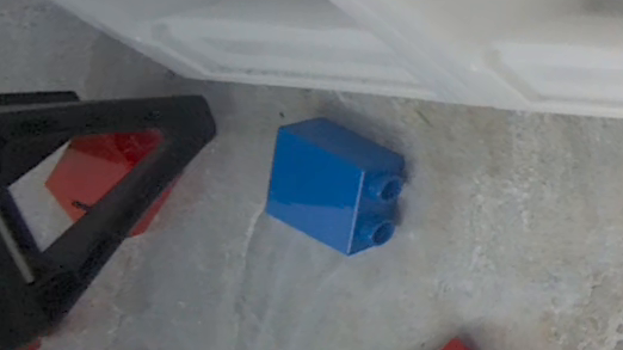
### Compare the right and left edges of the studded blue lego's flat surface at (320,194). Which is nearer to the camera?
Right.

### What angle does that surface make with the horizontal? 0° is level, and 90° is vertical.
1°.

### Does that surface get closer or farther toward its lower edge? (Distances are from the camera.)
Farther.

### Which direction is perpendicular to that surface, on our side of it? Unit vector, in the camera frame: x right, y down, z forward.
(-0.77, 0.22, -0.60)

